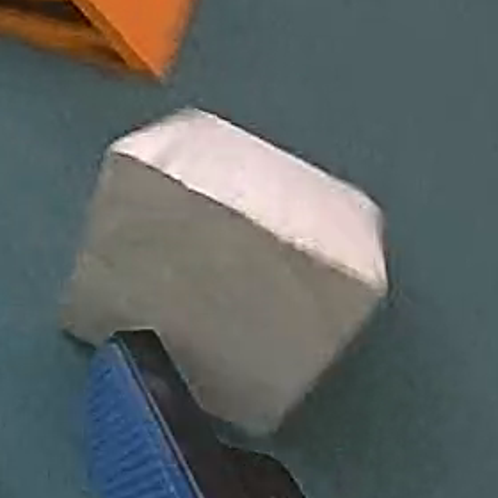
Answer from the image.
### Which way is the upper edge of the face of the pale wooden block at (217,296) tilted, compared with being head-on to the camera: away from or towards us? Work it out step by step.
Normal (right, down, forward): (-0.37, 0.61, -0.70)
Result: towards

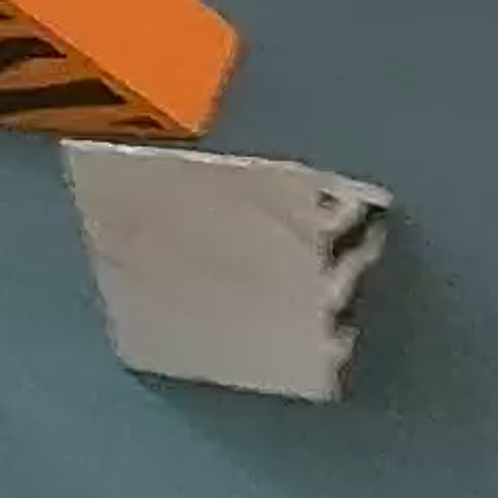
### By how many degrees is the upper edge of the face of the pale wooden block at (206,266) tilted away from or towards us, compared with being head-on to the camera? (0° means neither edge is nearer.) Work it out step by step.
Normal (right, down, forward): (-0.27, 0.66, -0.70)
Result: 45° towards

